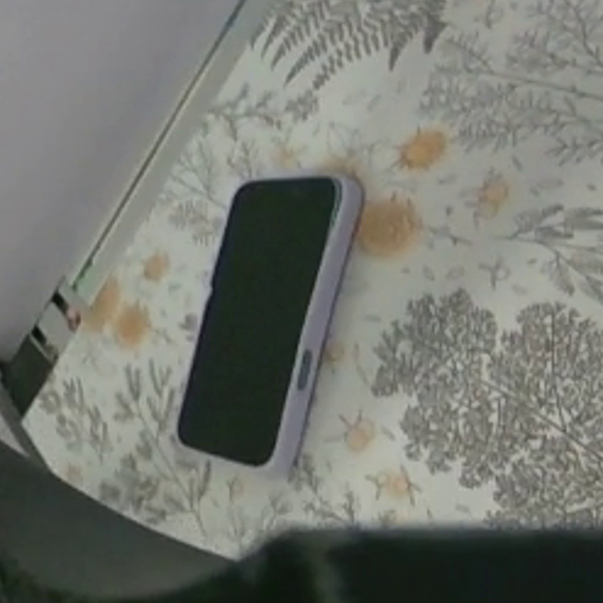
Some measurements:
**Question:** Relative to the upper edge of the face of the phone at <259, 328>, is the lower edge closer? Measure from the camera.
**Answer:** yes

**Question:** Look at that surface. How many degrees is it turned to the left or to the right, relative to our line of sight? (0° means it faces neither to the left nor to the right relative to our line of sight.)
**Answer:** 45° left

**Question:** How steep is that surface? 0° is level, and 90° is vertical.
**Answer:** 1°

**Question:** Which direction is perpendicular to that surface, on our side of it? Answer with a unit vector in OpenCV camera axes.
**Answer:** [-0.67, -0.26, -0.70]

